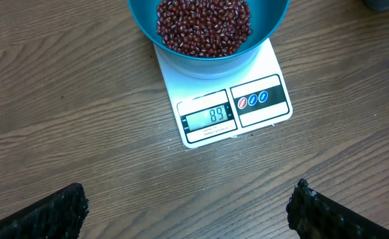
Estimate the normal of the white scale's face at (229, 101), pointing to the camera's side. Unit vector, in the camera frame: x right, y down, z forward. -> (0.02, -0.03, -1.00)
